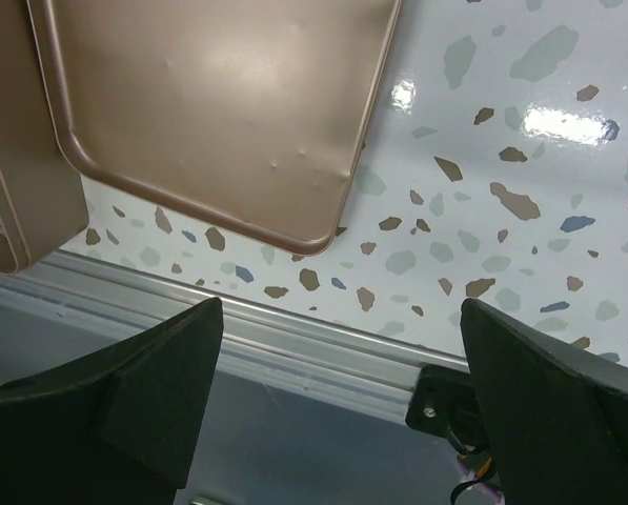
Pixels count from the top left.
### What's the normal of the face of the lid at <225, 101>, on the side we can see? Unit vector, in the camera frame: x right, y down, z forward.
(-0.31, 0.55, -0.78)

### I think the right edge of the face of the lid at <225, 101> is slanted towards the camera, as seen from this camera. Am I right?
Yes

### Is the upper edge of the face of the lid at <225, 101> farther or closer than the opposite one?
Closer

